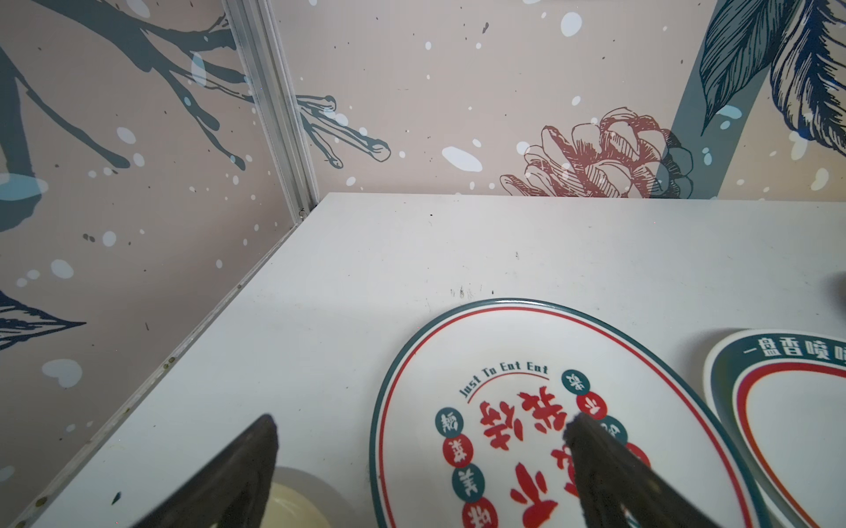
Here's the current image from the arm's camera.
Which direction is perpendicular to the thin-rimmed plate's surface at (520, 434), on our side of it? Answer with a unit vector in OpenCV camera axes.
[-0.05, -0.80, -0.60]
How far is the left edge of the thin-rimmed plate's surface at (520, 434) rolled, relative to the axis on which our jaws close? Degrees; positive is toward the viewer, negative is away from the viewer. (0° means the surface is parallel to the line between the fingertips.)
-3
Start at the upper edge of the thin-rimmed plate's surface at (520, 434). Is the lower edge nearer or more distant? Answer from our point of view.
nearer
